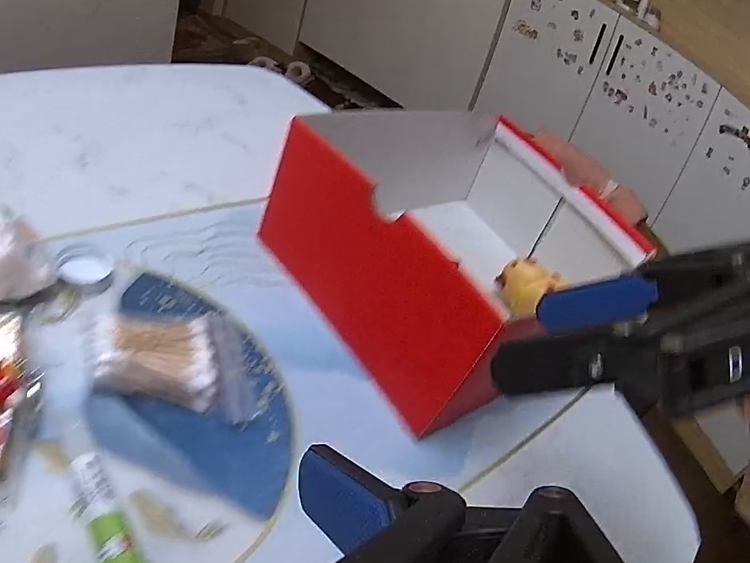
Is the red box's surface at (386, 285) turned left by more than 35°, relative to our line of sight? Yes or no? yes
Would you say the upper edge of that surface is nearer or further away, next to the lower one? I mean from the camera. nearer
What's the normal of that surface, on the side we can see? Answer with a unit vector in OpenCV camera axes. [-0.70, 0.19, -0.69]
